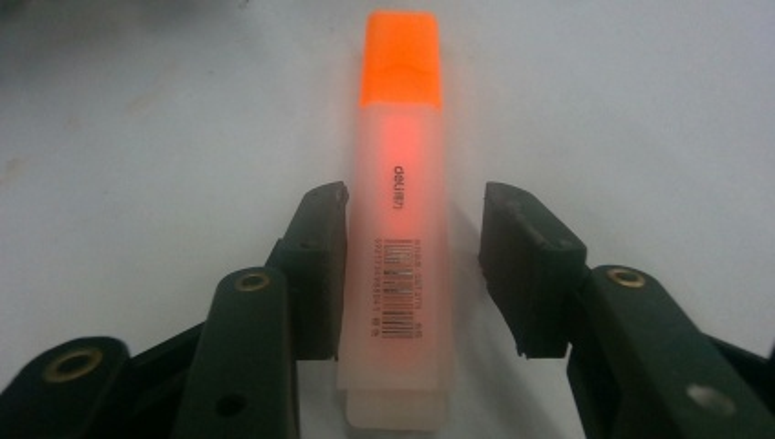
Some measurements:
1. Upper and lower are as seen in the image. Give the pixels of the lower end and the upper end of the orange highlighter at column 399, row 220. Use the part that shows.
column 398, row 429 and column 399, row 11
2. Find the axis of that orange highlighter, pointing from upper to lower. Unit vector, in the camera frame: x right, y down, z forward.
x=-0.02, y=0.90, z=-0.44
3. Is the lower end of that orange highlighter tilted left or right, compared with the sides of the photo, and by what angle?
0 degrees.
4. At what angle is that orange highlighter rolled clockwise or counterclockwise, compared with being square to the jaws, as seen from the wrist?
1 degree clockwise.
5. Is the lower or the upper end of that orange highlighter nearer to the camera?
Lower.
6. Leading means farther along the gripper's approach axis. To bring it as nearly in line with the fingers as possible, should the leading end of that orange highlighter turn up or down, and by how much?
Turn it 46 degrees down.
